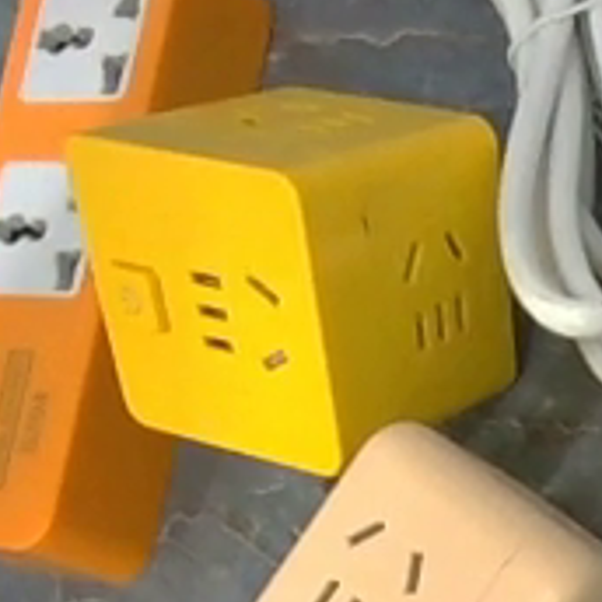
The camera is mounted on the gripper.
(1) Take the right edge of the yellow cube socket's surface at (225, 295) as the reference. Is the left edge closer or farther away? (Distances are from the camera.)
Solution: Farther away.
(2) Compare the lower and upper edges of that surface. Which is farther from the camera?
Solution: Lower.
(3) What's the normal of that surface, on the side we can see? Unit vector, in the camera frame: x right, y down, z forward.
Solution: [-0.66, 0.28, -0.69]
